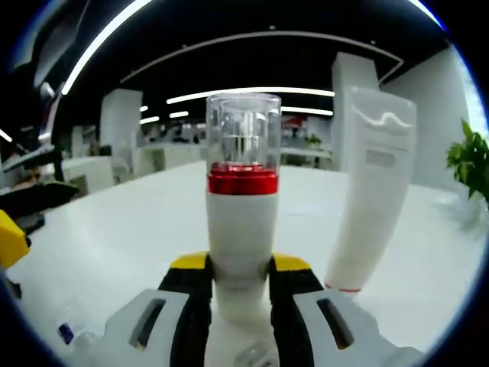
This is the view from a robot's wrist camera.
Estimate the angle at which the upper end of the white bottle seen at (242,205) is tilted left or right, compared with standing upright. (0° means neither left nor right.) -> 0°
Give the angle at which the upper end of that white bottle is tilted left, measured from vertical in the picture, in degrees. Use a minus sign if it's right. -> -1
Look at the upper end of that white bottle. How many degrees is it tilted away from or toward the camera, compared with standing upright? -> away by 7°
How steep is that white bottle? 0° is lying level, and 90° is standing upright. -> 83°
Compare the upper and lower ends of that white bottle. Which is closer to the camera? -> upper
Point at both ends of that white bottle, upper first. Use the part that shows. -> (243,93) and (241,317)
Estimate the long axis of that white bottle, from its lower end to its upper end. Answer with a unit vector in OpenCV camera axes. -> [0.01, -0.99, -0.15]
